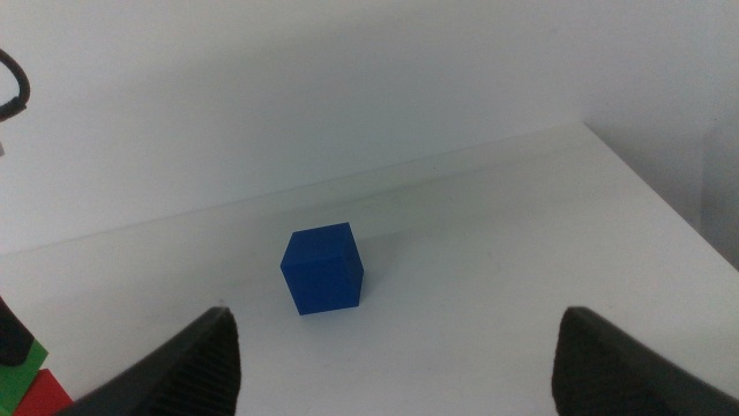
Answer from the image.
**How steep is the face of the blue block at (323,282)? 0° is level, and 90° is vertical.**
85 deg

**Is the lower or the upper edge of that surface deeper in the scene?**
the lower edge

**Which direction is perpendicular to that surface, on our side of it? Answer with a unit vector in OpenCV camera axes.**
x=-0.04, y=0.57, z=-0.82

